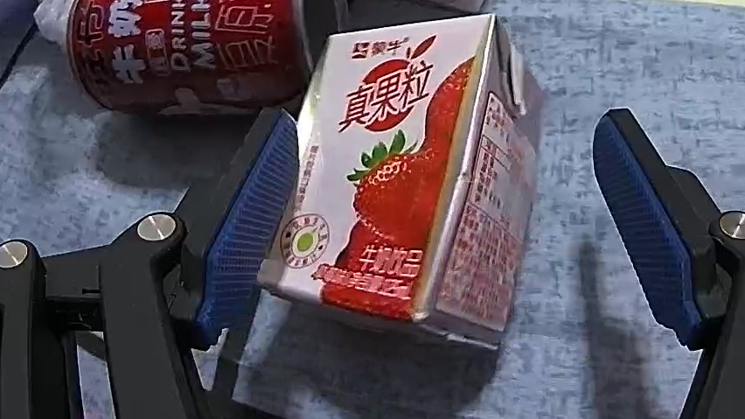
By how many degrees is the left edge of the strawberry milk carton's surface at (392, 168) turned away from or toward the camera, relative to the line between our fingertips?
Away from the camera by 20°.
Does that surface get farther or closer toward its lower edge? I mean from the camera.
Closer.
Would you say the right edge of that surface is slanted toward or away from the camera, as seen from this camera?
Toward the camera.
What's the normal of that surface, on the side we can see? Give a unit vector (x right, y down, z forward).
x=-0.44, y=-0.31, z=-0.84
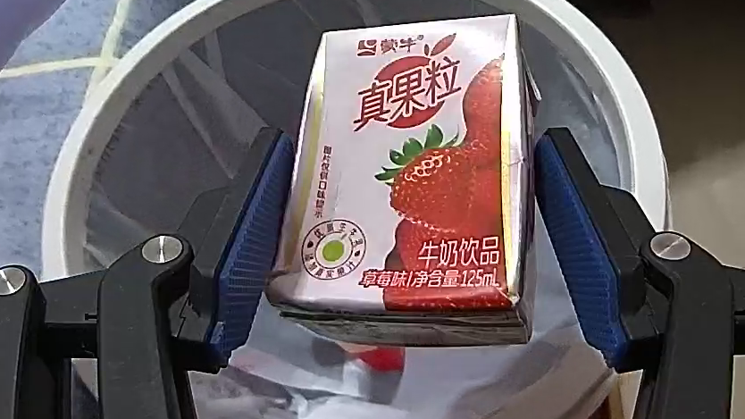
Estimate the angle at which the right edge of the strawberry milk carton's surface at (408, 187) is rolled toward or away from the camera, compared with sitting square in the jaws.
Toward the camera by 14°.
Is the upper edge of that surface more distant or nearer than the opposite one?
More distant.
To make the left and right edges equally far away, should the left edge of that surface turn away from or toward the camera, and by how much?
Turn it toward the camera by 15°.
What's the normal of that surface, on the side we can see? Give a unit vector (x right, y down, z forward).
x=-0.29, y=-0.40, z=-0.87
